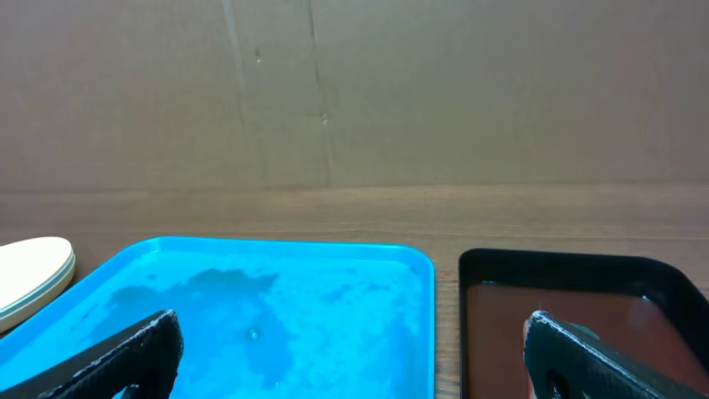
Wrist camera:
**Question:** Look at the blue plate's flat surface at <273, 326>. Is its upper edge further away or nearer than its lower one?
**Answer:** further away

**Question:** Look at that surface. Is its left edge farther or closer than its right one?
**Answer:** farther

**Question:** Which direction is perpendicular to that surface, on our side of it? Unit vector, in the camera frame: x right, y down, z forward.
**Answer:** (-0.09, -0.90, -0.43)

